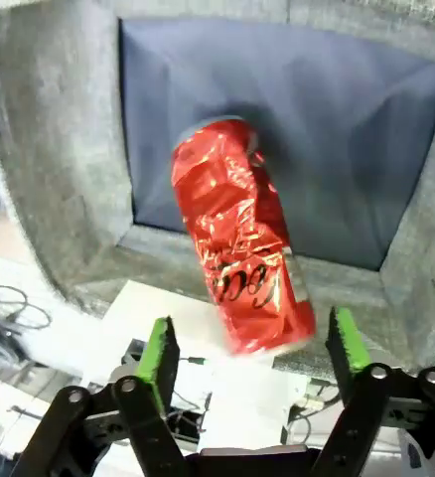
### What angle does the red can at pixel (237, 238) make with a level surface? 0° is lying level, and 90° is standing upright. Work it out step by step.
Ends: upper (202, 125); lower (273, 351)
Axis, lower to upper (right, down, forward): (-0.30, -0.95, -0.04)
Up: (-0.26, 0.59, -0.76)
Result: 27 degrees

